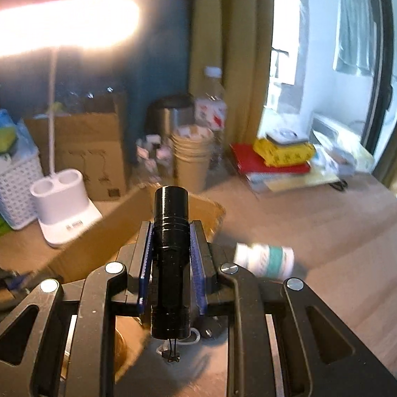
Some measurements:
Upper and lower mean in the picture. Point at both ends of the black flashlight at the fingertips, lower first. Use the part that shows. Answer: (171, 339) and (170, 186)
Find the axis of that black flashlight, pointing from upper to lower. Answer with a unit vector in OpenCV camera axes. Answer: [0.06, 0.93, -0.37]
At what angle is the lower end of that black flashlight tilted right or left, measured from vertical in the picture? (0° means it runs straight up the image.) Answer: 0°
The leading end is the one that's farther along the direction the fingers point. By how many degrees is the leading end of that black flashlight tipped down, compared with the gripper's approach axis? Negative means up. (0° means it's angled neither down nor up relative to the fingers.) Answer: -46
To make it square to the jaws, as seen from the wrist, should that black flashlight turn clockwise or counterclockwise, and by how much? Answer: 0°
